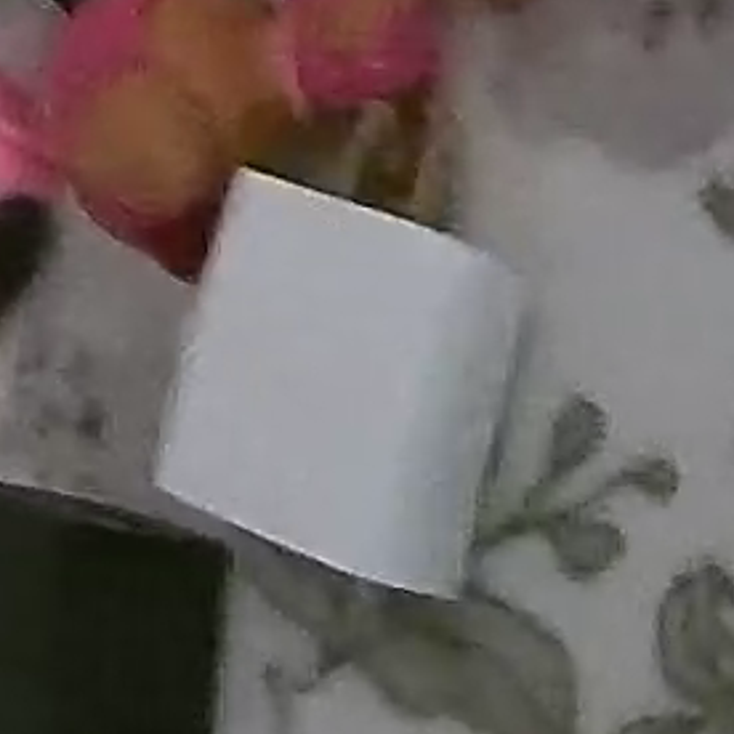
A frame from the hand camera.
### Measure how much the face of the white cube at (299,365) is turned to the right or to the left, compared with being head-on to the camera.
35 degrees left

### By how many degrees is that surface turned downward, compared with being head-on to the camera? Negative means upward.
-13

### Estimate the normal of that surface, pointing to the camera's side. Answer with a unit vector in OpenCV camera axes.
x=-0.52, y=-0.18, z=-0.83

